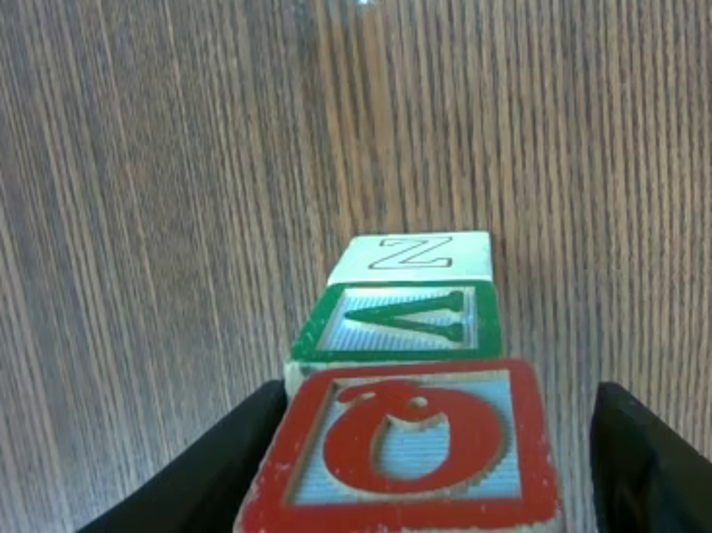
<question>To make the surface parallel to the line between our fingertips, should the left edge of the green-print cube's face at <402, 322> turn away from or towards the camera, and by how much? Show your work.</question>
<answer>Normal (right, down, forward): x=-0.06, y=-0.94, z=-0.33
Line between the fingertips: x=0.99, y=0.02, z=-0.14
Result: turn it 2 deg towards the camera</answer>
